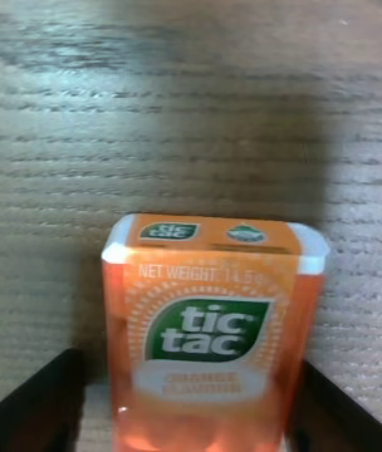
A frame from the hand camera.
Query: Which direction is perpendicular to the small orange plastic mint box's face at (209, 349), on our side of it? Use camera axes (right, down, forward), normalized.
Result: (0.05, 0.37, -0.93)
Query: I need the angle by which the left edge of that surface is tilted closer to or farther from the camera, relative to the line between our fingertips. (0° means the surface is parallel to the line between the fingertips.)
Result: 4 degrees closer
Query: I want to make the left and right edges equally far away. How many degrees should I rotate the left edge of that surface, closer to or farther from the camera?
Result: Turn it 6 degrees farther from the camera
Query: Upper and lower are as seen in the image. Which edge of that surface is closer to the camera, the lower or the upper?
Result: Upper
